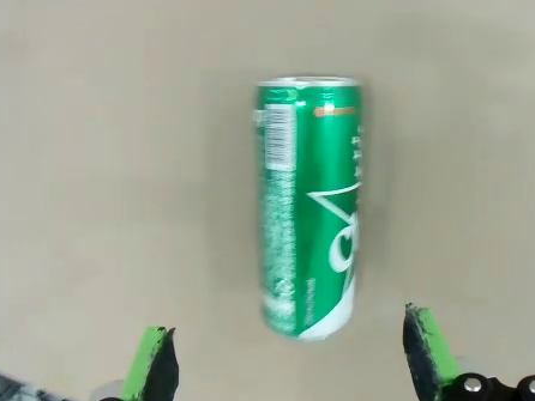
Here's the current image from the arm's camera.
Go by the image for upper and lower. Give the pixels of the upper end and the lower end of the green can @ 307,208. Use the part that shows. 305,76 and 309,339
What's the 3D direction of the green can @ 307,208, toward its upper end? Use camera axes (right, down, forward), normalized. (-0.04, -0.96, -0.28)
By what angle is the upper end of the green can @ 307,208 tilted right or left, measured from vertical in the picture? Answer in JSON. {"direction": "left", "degrees": 1}
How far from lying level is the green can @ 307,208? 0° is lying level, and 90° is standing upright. 1°
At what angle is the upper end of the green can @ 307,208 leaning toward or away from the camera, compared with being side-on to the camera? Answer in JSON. {"direction": "toward", "degrees": 19}
